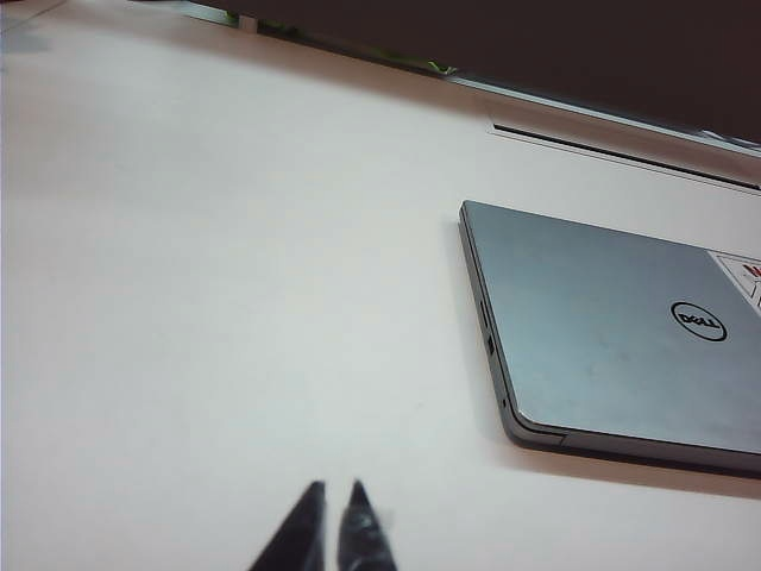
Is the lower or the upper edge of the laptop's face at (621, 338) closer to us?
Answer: The lower edge.
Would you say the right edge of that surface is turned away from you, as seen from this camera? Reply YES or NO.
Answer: YES
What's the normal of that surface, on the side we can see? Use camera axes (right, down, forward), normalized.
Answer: x=0.22, y=-0.76, z=-0.61
